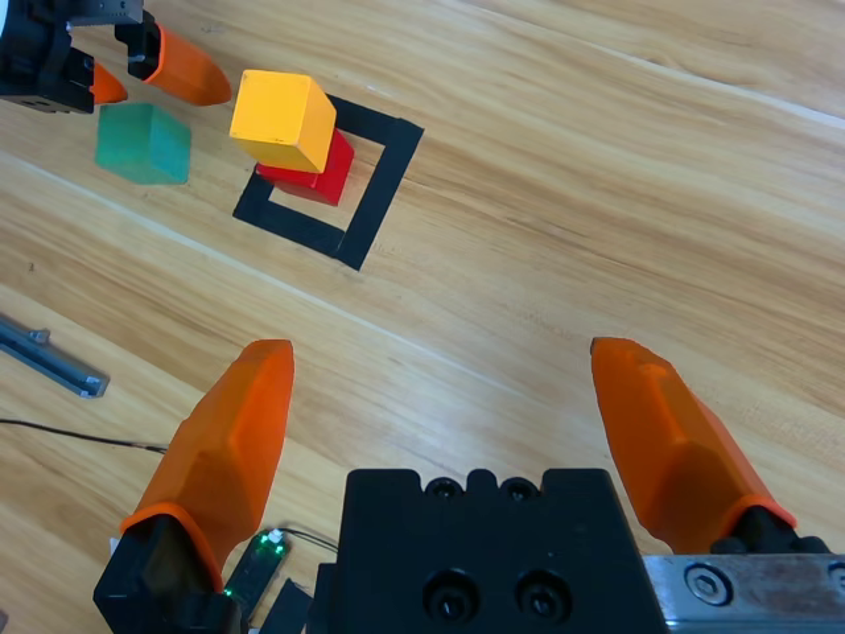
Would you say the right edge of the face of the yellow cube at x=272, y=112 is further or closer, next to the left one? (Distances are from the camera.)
closer
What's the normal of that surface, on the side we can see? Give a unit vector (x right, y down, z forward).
(-0.18, -0.07, -0.98)
